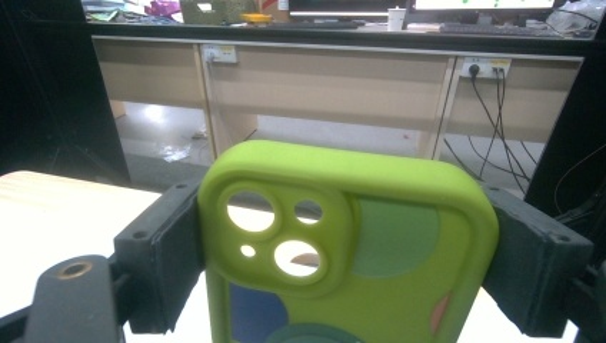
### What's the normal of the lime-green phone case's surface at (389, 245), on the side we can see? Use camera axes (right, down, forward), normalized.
[-0.11, 0.32, -0.94]

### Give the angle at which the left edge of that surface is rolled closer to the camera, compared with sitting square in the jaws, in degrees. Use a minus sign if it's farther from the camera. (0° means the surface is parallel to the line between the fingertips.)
-7

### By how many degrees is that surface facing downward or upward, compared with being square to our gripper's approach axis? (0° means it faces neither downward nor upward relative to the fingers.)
1 degree downward.

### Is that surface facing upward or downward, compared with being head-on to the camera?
Downward.

